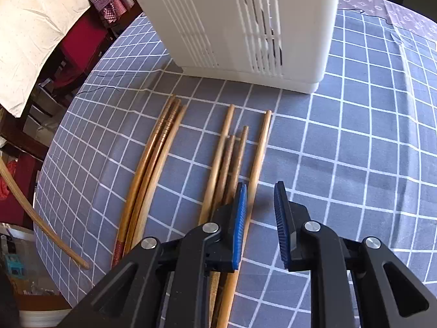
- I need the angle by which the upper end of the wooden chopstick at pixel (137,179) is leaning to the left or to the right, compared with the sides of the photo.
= 18° right.
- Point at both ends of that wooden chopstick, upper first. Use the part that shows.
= (173,94) and (115,268)
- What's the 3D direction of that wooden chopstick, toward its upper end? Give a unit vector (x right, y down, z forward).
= x=0.30, y=-0.93, z=0.21
